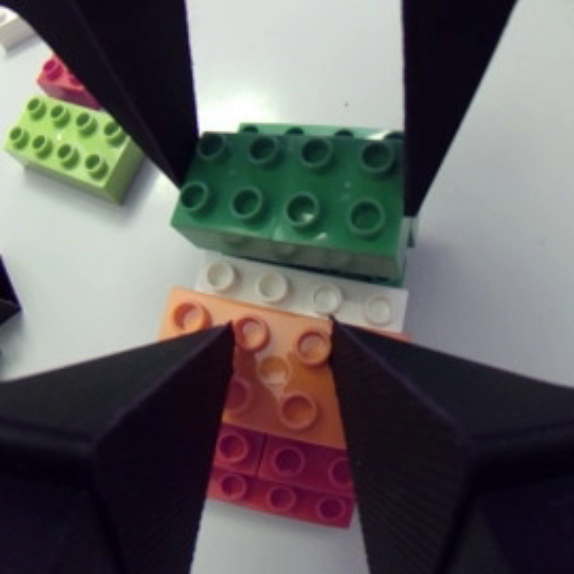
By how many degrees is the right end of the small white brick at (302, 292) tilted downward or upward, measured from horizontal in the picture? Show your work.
Ends: right (406, 313); left (199, 269)
Result: Down by 12°

